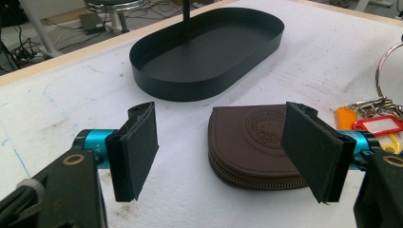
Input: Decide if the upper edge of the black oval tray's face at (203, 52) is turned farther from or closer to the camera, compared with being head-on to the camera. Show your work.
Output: Normal (right, down, forward): x=0.02, y=-0.70, z=-0.71
Result: farther from the camera
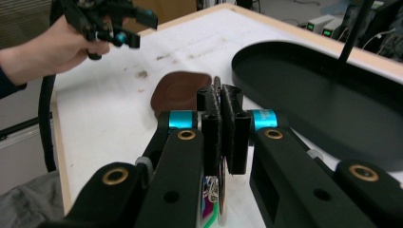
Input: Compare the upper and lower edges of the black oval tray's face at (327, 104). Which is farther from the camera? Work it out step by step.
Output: Normal (right, down, forward): x=-0.11, y=-0.70, z=-0.71
Result: the upper edge
